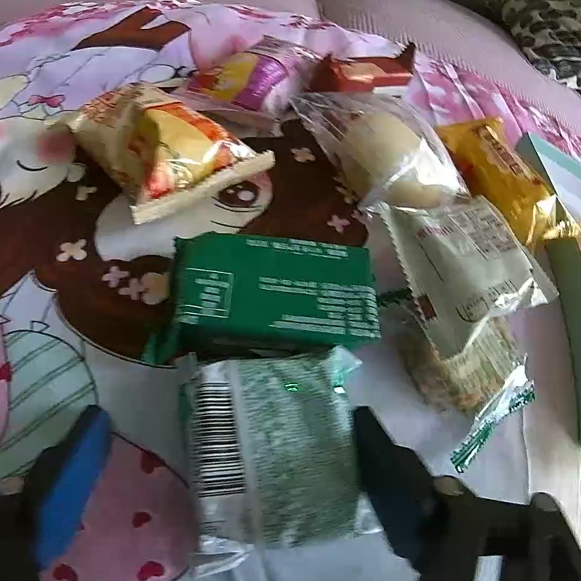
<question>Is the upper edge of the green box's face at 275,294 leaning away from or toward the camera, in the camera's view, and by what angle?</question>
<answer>away from the camera by 30 deg</answer>
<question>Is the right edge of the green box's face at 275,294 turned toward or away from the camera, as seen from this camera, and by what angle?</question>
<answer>away from the camera by 10 deg</answer>
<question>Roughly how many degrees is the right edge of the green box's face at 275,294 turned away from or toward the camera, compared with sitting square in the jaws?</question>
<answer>away from the camera by 1 deg</answer>
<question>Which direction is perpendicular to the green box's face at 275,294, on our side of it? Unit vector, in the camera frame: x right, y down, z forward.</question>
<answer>x=0.18, y=-0.51, z=-0.84</answer>
